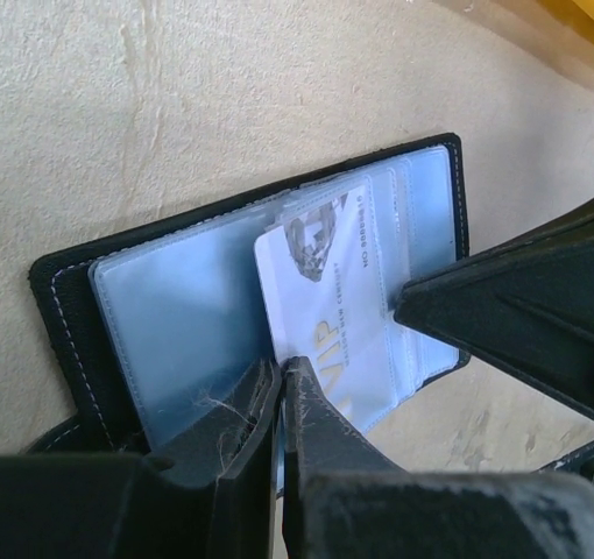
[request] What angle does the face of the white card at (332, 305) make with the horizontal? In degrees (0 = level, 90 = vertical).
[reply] 3°.
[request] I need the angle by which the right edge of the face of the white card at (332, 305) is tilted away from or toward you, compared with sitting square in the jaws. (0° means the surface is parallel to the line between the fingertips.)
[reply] Away by 43°.
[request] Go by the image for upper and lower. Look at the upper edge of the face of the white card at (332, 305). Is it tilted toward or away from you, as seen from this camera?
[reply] Toward.
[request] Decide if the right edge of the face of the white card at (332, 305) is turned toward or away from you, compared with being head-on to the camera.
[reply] Away.
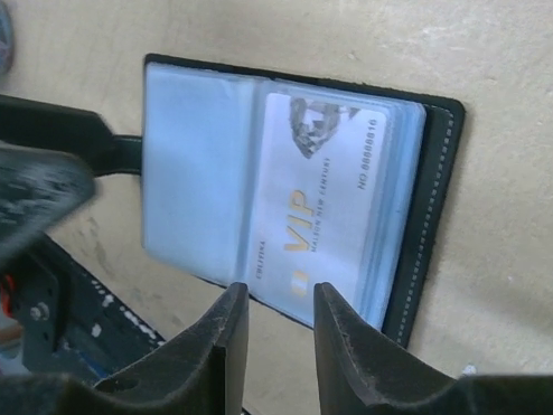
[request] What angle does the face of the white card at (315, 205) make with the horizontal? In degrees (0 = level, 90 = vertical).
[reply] 1°.
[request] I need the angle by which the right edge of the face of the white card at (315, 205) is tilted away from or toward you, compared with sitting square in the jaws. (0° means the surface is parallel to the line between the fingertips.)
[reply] Toward by 37°.
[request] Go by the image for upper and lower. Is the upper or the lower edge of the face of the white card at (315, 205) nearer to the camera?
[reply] Upper.
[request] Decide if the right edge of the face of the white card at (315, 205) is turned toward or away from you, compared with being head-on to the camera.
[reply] Toward.
